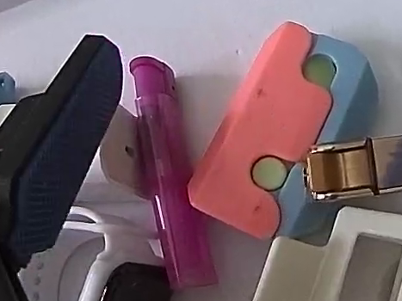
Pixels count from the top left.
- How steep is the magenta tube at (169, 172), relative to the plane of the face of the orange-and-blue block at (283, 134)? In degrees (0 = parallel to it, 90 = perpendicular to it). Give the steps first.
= Ends: lower (193, 287); upper (150, 55)
Axis, upper to lower (right, down, forward): (0.17, 0.94, -0.30)
Other normal: (-0.24, -0.22, -0.95)
Result: 2 deg
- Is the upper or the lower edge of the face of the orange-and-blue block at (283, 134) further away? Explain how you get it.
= Normal (right, down, forward): (-0.24, -0.22, -0.95)
Result: the upper edge
